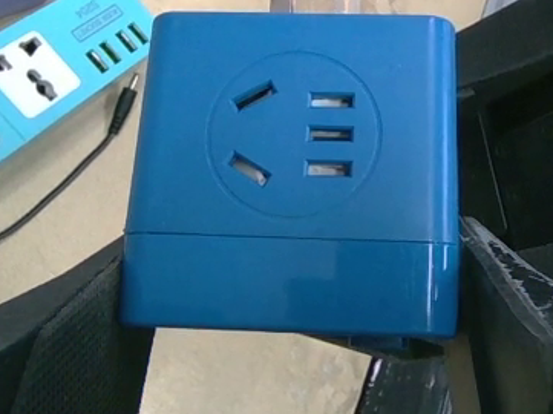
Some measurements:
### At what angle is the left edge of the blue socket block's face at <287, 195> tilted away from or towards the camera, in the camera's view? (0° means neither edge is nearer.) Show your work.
Normal (right, down, forward): x=-0.10, y=-0.18, z=-0.98
Result: 5° away from the camera.

